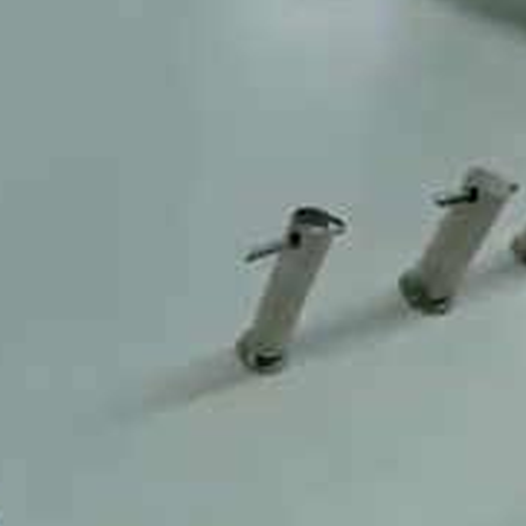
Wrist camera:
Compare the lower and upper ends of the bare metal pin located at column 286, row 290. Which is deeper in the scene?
lower
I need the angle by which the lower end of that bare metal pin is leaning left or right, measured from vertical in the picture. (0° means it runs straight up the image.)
20 degrees left
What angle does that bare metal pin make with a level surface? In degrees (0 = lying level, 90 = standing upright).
88 degrees
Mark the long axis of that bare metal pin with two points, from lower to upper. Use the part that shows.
column 256, row 372 and column 316, row 208
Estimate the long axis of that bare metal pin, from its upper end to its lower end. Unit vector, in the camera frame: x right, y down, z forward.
x=-0.23, y=0.72, z=0.65
